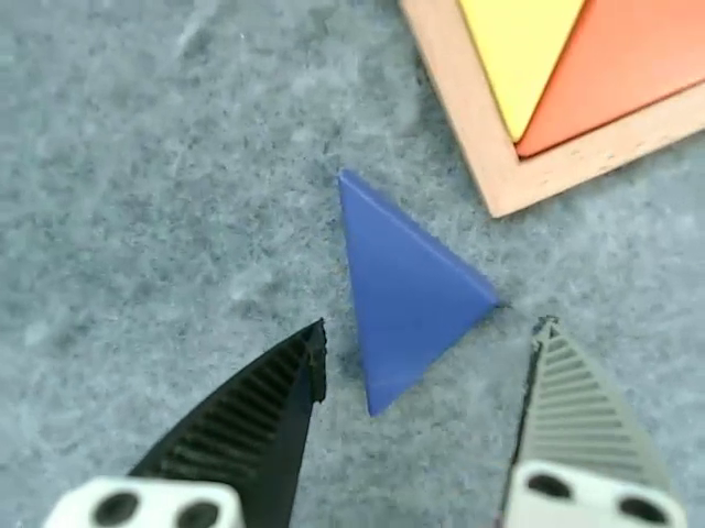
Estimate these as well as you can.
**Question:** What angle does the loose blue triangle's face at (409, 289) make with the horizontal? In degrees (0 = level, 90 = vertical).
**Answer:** 6 degrees.

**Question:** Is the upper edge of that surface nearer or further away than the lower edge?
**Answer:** Nearer.

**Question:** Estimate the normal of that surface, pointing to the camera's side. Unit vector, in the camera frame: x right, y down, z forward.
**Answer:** x=-0.02, y=0.26, z=-0.96

